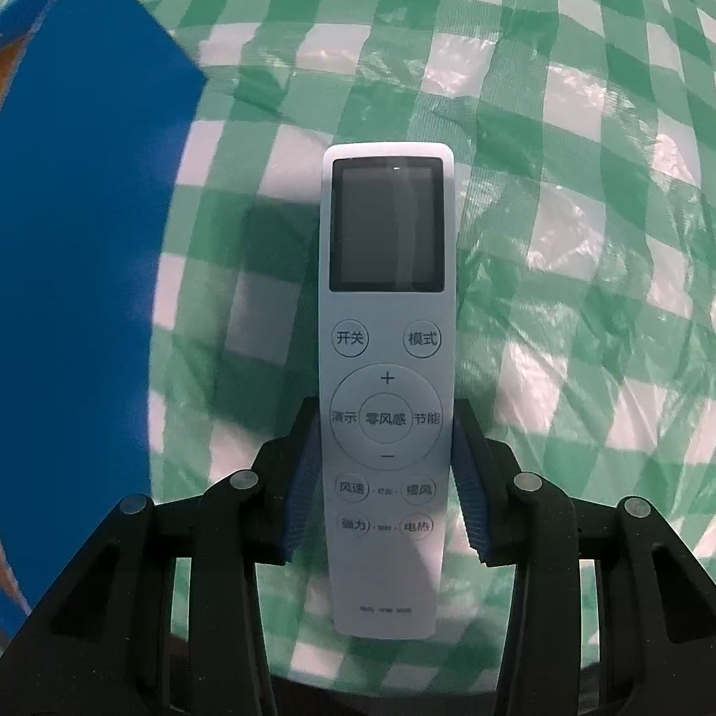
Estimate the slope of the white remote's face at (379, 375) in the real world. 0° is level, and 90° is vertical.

1°.

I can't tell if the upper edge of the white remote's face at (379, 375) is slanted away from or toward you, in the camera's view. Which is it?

Toward me.

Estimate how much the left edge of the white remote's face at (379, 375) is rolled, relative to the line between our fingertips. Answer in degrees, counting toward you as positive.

-5

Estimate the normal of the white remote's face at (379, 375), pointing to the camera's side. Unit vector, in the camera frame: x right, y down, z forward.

(-0.16, 0.16, -0.97)

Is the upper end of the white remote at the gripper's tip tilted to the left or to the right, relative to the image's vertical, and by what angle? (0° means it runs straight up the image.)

0°.

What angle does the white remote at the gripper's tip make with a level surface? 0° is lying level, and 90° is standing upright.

1°.

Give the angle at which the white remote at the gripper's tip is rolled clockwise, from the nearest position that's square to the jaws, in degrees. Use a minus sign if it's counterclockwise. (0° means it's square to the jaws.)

0

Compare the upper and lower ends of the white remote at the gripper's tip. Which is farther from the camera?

The lower end.

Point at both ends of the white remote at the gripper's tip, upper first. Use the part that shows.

(385, 142) and (382, 638)

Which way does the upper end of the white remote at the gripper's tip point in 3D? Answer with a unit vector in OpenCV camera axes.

(0.00, -0.99, -0.17)

